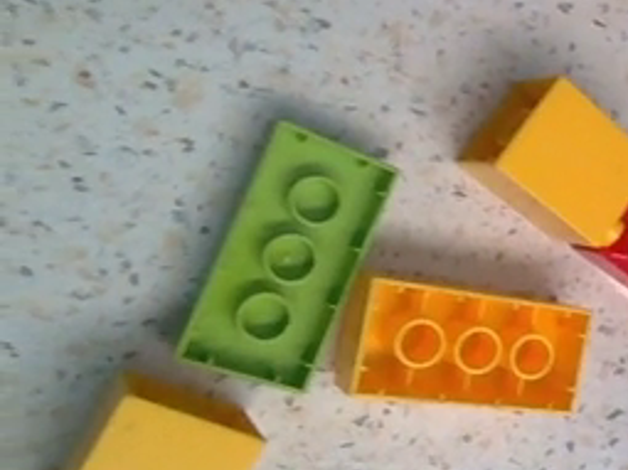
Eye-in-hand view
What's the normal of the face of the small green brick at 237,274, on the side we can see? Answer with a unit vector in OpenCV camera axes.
x=0.15, y=0.06, z=-0.99
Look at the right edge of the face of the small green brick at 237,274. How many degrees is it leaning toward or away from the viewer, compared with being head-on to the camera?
Away by 5°
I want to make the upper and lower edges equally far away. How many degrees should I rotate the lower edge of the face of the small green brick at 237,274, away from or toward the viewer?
Turn it toward the viewer by 5°
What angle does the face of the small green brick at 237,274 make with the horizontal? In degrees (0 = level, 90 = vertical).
2°
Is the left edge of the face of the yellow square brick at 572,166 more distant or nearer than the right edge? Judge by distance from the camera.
Nearer
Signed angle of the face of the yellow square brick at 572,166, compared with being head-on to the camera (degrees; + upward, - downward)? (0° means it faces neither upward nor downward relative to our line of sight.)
-3
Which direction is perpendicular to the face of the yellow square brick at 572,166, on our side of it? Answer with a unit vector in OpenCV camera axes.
x=0.19, y=0.10, z=-0.98
